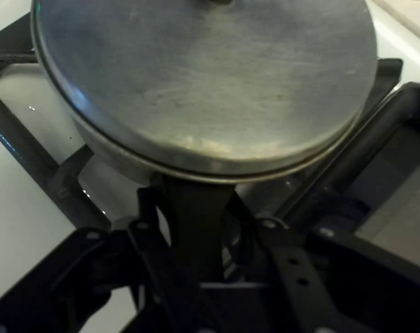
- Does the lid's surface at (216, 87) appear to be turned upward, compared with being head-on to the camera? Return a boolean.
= True
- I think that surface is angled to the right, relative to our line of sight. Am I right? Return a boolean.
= True
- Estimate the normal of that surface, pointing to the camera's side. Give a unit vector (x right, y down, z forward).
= [0.30, -0.30, -0.90]
